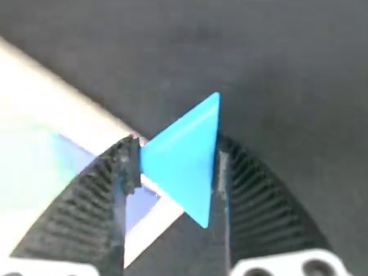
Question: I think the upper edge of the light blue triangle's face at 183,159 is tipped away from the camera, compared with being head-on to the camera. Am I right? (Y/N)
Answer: N

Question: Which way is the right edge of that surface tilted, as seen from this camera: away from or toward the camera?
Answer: Away

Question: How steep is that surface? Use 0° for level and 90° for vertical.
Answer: 10 degrees

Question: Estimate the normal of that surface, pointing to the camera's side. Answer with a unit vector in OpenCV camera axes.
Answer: (0.13, 0.43, -0.89)

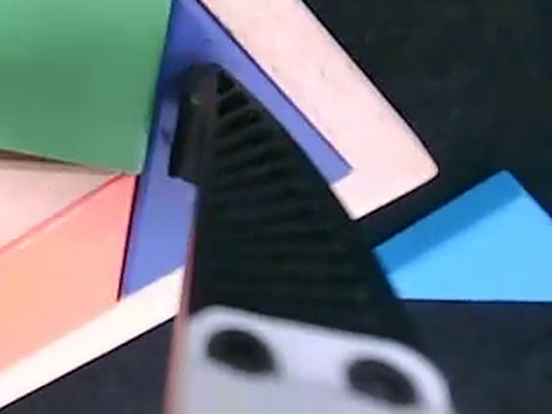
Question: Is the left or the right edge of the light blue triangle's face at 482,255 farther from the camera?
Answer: Right

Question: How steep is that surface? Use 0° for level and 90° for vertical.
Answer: 1 degree

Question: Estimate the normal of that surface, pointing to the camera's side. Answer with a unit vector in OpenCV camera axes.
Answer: (0.25, 0.70, -0.66)

